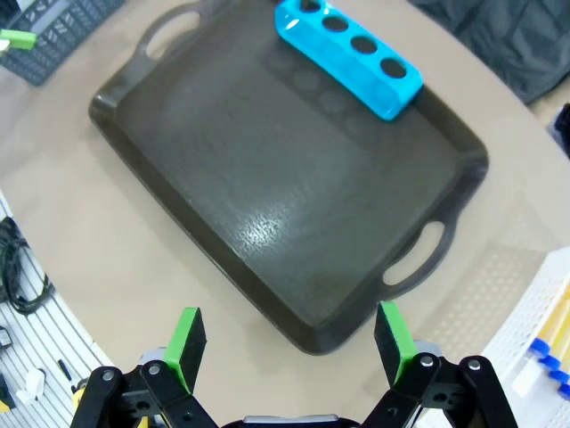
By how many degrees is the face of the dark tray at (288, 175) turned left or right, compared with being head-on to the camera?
Left by 1 degree.

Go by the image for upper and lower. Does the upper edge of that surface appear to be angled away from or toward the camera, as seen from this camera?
Away from the camera.

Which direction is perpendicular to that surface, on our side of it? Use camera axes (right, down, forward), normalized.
[-0.03, -0.14, -0.99]

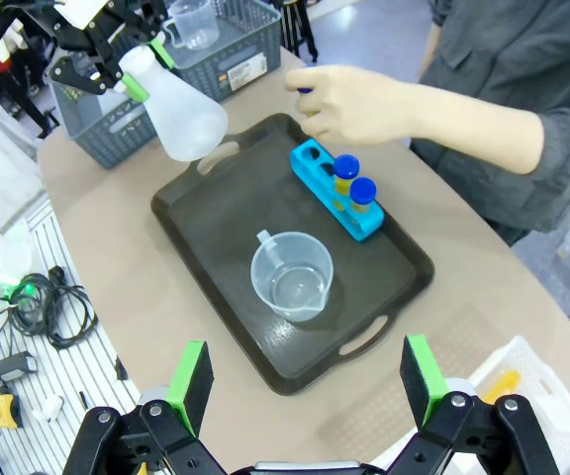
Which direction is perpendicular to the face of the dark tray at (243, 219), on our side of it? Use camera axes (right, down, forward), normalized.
[-0.12, -0.37, -0.92]

